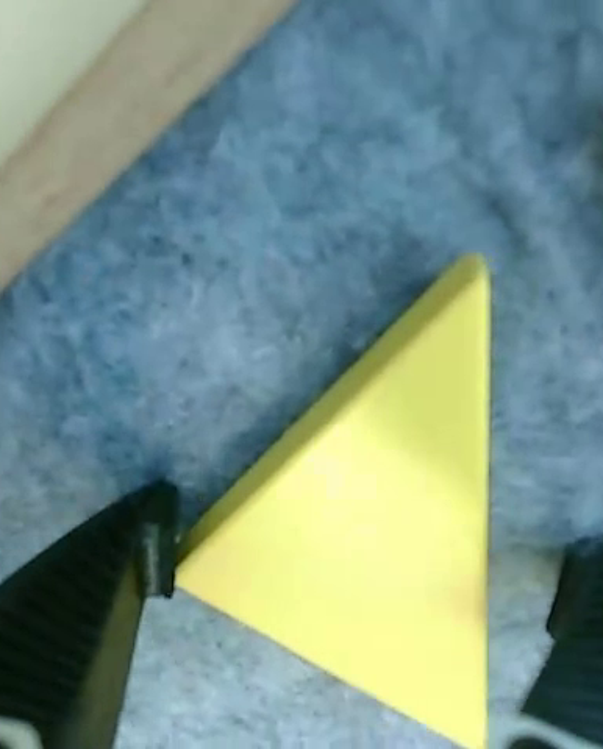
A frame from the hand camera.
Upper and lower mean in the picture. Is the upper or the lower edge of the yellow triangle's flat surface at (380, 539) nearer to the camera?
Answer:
upper
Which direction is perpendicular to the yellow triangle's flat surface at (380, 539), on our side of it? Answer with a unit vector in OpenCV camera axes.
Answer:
[0.00, 0.55, -0.84]
